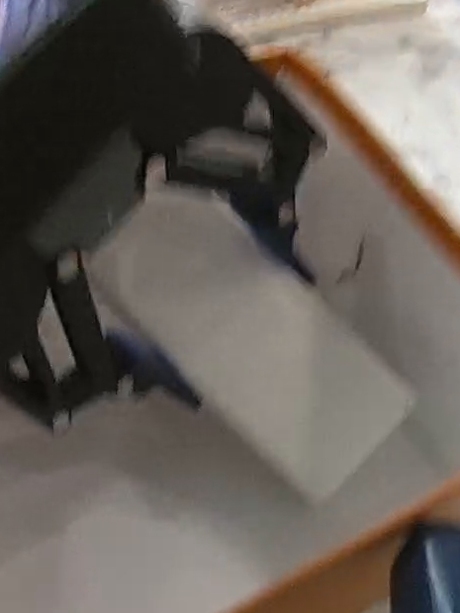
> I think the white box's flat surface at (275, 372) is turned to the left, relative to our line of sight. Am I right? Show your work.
Normal (right, down, forward): x=0.35, y=-0.10, z=-0.93
Result: no
